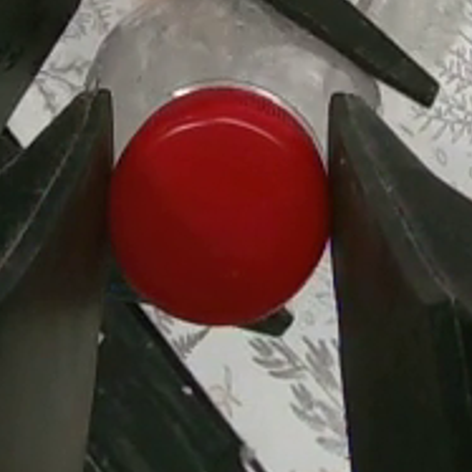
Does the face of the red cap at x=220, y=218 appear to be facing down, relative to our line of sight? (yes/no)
Yes.
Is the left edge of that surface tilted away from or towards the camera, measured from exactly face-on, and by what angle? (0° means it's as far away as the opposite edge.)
2 degrees towards the camera.
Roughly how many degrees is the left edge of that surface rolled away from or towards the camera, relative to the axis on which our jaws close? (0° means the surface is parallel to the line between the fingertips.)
3 degrees towards the camera.
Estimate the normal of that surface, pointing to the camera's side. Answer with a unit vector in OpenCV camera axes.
[0.05, 0.23, -0.97]
